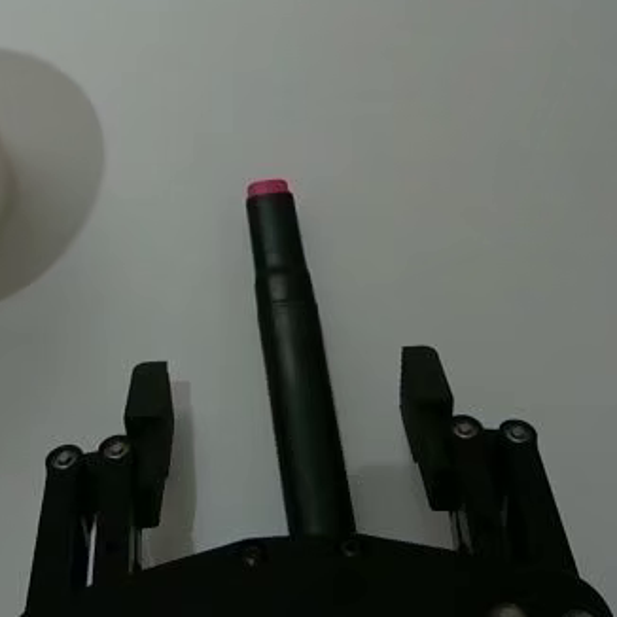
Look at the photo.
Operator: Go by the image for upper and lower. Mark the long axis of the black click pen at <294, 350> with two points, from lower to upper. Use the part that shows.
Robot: <324, 539> and <266, 180>
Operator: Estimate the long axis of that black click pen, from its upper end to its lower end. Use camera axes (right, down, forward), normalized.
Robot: [0.16, 0.94, -0.31]
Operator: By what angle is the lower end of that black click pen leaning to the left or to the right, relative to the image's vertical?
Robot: to the right by 9 degrees
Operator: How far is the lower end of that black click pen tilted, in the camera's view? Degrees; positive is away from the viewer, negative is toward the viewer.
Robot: -16
